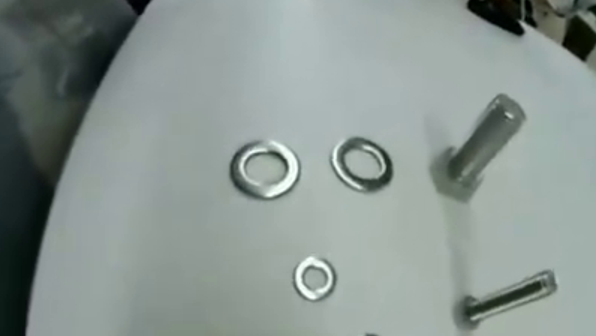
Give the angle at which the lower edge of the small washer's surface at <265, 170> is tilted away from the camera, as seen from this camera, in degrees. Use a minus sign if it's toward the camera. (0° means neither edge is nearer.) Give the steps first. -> Normal (right, down, forward): [0.11, -0.60, -0.80]
Result: -36
